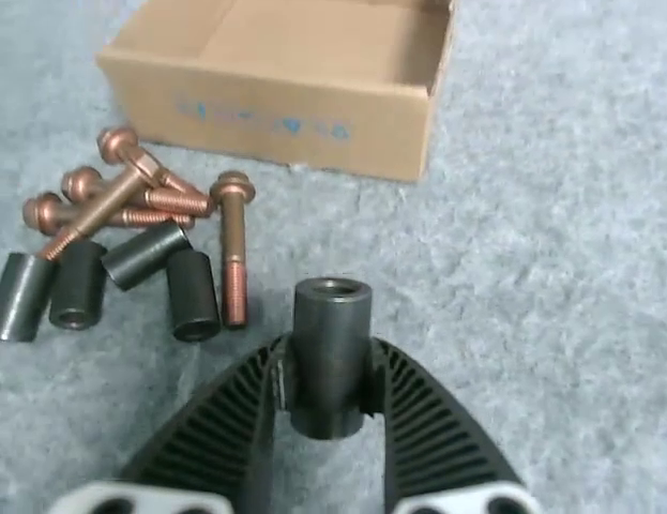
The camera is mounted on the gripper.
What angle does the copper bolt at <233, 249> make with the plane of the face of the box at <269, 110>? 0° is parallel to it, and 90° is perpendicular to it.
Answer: 68°
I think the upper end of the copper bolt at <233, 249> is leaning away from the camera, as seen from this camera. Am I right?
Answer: yes
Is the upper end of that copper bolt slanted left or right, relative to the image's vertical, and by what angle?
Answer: left by 1°
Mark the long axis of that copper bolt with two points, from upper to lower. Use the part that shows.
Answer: <231, 171> and <235, 327>
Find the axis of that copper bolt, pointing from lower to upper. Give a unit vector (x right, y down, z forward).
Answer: x=-0.12, y=-0.87, z=0.48
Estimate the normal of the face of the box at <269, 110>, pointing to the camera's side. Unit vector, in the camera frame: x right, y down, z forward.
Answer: x=-0.27, y=0.82, z=-0.50
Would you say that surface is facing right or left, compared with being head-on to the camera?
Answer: left
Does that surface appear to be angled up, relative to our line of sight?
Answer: no
